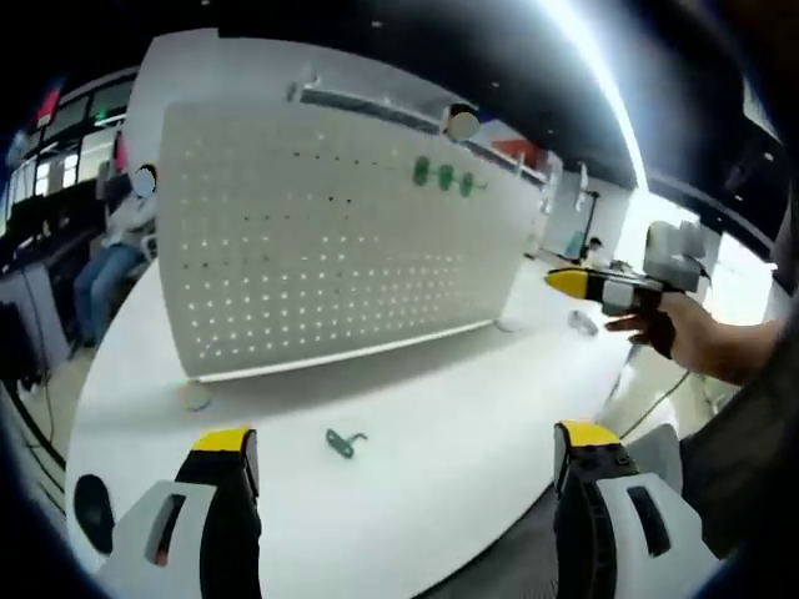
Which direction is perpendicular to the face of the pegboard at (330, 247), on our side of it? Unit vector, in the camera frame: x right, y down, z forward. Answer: (0.55, 0.44, -0.71)
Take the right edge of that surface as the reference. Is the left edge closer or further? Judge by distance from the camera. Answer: closer
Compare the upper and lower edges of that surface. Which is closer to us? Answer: the upper edge
